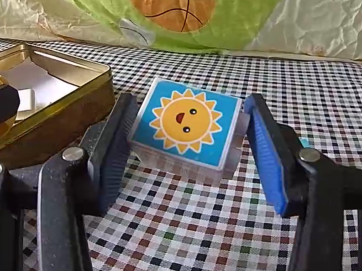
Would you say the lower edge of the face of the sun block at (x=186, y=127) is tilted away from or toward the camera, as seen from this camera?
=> Toward.
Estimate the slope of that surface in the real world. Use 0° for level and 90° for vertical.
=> 30 degrees.
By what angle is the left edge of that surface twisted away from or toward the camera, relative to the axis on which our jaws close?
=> 4 degrees away.
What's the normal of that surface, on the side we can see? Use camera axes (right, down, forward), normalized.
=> (-0.08, -0.37, -0.92)
